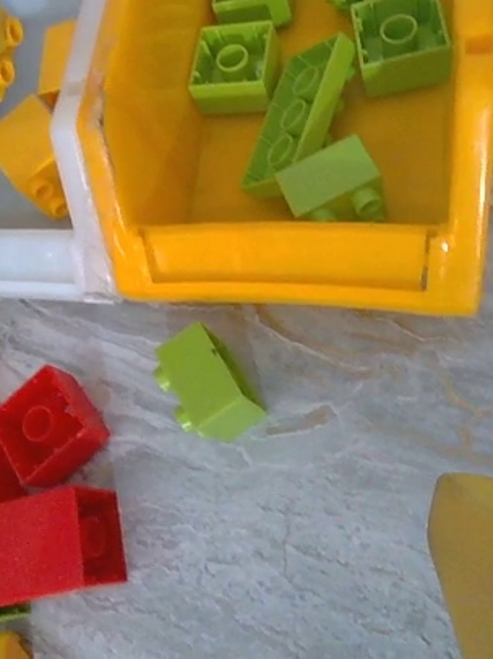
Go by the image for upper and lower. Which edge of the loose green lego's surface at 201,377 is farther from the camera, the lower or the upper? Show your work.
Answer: Normal (right, down, forward): x=-0.28, y=-0.30, z=-0.91
Result: Upper.
